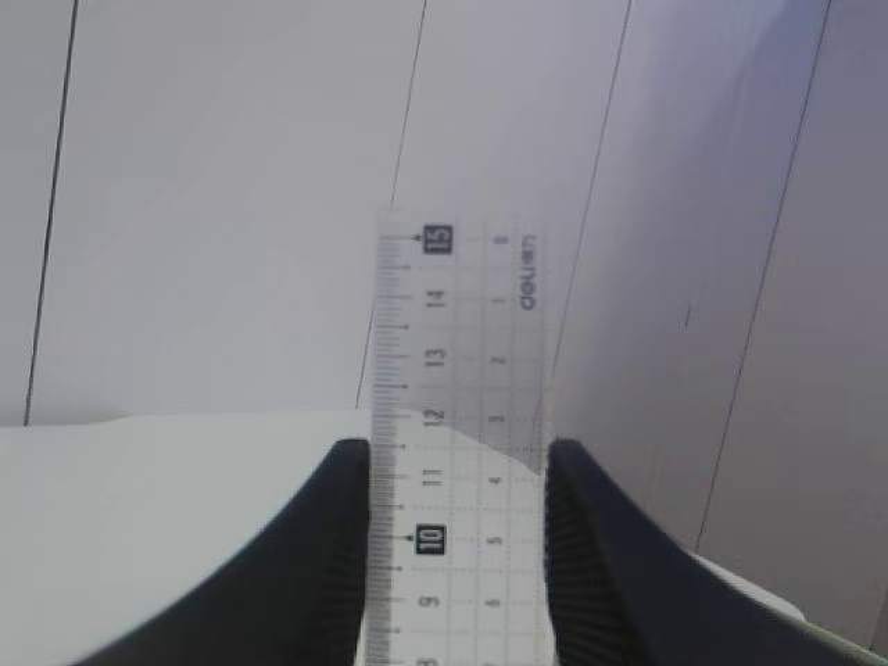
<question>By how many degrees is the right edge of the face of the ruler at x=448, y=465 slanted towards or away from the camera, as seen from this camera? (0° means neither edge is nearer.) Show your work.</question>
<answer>Normal (right, down, forward): x=0.08, y=-0.02, z=-1.00
Result: 5° away</answer>
